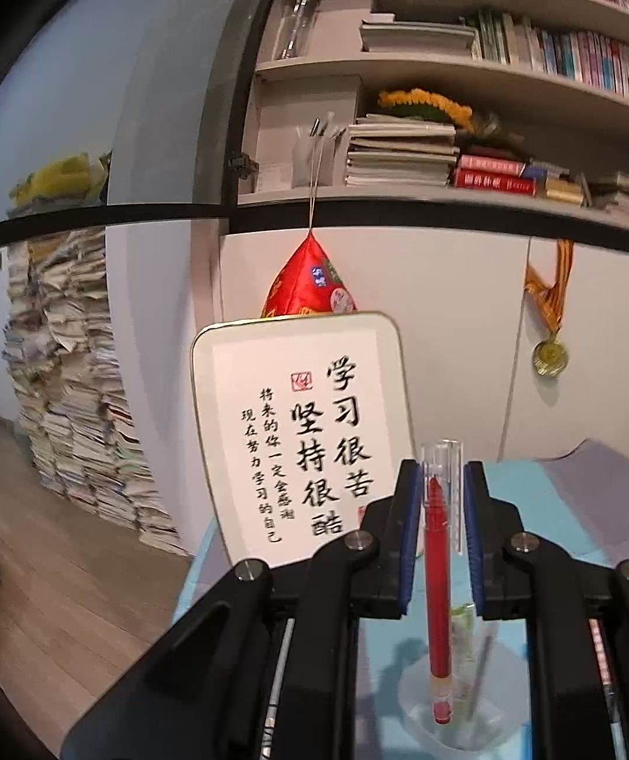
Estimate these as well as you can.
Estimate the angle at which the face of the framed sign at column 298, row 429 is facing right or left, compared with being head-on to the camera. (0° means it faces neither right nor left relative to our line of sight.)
2 degrees right
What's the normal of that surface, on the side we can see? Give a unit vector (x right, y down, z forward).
x=0.07, y=-0.06, z=-1.00
